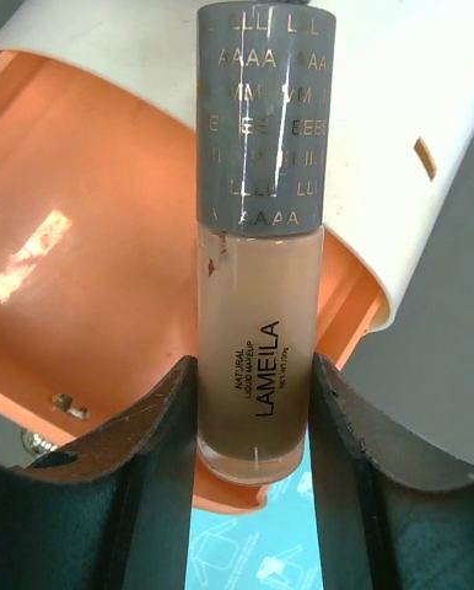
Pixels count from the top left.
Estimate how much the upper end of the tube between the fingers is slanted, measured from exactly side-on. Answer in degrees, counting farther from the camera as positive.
-15
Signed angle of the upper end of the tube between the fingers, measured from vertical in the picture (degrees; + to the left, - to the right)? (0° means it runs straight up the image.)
-1
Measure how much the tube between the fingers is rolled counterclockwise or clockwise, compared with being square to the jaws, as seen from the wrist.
Clockwise by 1 degree.
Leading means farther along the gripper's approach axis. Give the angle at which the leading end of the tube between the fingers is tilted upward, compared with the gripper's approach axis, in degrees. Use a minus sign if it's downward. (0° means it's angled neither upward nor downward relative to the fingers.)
57
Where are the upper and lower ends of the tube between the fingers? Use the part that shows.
[264, 2] and [255, 484]
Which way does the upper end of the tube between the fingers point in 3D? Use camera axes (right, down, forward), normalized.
[0.00, -0.96, -0.29]
